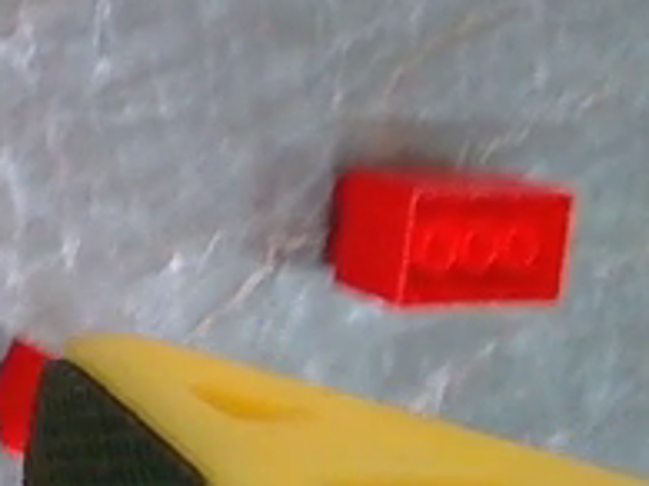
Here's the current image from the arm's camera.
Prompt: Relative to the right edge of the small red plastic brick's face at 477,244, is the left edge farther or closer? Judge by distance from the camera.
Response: Closer.

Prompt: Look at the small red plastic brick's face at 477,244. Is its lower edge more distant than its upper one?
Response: Yes.

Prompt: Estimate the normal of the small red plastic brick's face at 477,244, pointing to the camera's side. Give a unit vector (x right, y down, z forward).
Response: [0.72, 0.27, -0.64]

